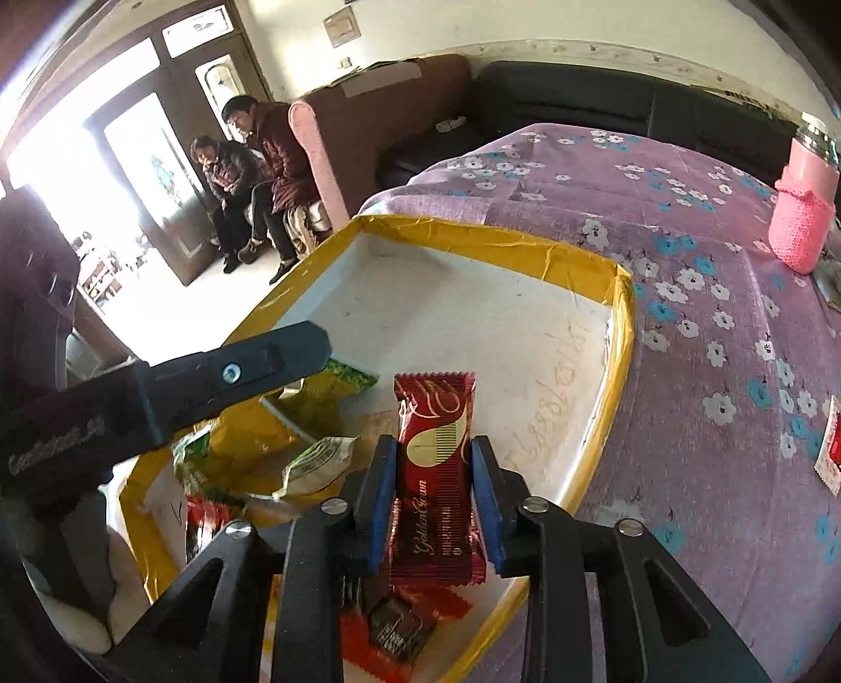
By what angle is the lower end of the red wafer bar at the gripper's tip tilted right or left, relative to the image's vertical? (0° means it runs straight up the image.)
Left by 2 degrees

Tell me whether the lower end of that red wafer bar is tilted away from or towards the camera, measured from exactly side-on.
Towards the camera

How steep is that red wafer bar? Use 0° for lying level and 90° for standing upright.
2 degrees

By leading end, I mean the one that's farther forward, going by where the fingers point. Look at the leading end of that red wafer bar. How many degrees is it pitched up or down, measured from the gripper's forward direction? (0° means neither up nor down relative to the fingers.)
Up by 43 degrees

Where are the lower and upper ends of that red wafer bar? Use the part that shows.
(429, 585) and (438, 372)

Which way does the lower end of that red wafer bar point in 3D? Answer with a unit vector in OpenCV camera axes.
(-0.06, 0.81, -0.58)

